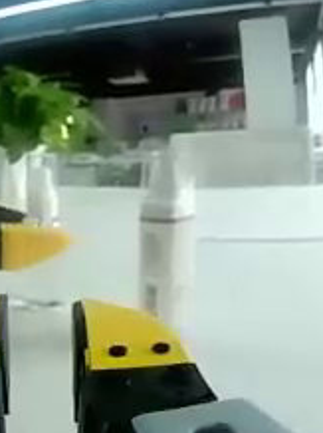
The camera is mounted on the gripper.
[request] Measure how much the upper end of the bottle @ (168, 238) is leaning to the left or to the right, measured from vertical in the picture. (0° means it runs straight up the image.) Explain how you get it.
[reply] Ends: upper (169, 149); lower (164, 326)
Result: 1 deg right
